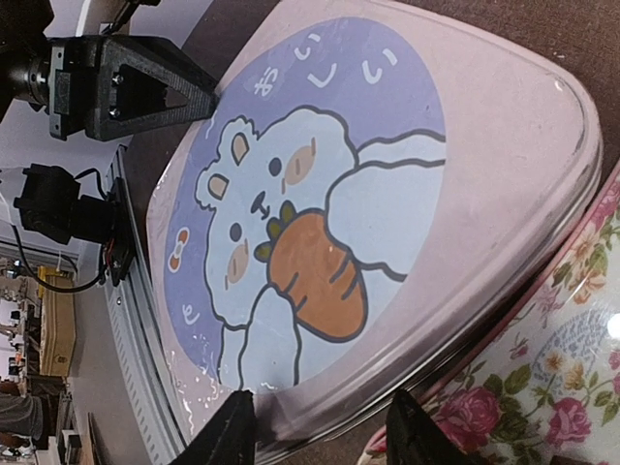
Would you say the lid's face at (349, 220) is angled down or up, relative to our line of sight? Up.
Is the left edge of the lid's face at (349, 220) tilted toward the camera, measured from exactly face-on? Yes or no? No.
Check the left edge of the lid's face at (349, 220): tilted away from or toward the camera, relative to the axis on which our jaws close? Away from the camera.
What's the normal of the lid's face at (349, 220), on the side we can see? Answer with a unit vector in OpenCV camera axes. [-0.67, -0.22, -0.71]
